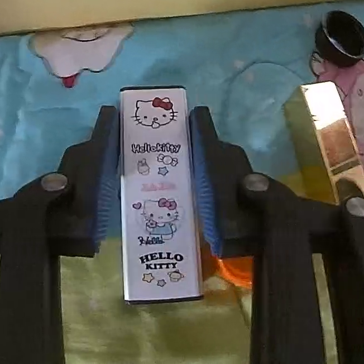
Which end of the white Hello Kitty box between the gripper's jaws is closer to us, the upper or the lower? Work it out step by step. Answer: Ends: upper <151, 87>; lower <161, 302>
Axis, lower to upper (right, down, forward): x=-0.08, y=-0.97, z=0.23
Result: Lower.
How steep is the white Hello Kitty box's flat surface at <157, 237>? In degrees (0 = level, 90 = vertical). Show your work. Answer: Normal (right, down, forward): x=0.09, y=-0.29, z=-0.95
Up: x=0.20, y=-0.19, z=-0.96
Result: 9°.
